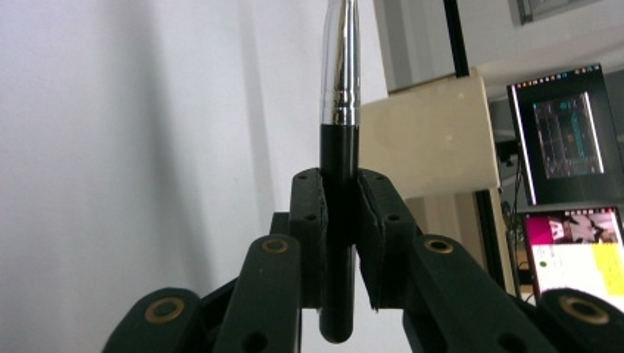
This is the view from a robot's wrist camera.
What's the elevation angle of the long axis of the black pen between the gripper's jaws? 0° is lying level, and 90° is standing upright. 11°.
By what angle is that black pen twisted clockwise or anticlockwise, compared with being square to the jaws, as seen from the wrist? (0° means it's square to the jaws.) 0°.
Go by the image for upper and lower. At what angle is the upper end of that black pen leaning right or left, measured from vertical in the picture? 0°.
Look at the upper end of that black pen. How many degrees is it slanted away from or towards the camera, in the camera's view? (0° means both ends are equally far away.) Towards the camera by 6°.
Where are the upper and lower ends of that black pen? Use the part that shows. (342, 0) and (339, 342)
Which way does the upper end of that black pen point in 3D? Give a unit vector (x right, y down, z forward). (0.00, -1.00, -0.09)
